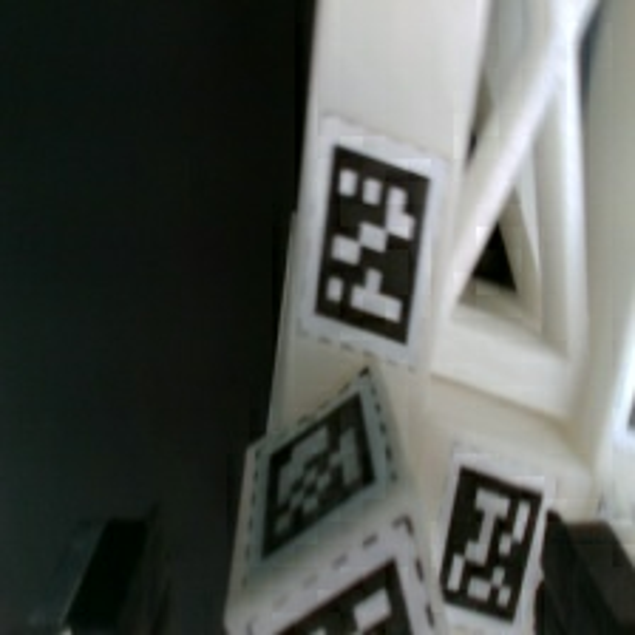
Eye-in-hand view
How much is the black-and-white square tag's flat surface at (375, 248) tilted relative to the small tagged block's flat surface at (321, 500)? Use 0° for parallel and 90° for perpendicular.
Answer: 89°
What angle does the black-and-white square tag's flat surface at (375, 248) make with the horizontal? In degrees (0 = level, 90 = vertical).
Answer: 2°
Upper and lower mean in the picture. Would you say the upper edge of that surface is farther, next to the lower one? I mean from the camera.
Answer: Nope
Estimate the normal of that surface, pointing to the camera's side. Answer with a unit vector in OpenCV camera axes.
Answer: x=0.02, y=0.31, z=-0.95
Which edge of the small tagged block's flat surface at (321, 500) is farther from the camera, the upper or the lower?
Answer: The upper edge
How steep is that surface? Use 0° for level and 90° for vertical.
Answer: 89°
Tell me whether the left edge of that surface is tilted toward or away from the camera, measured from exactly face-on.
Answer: Away from the camera
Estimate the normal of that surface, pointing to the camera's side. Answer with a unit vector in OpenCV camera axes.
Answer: x=-0.39, y=-0.87, z=-0.30
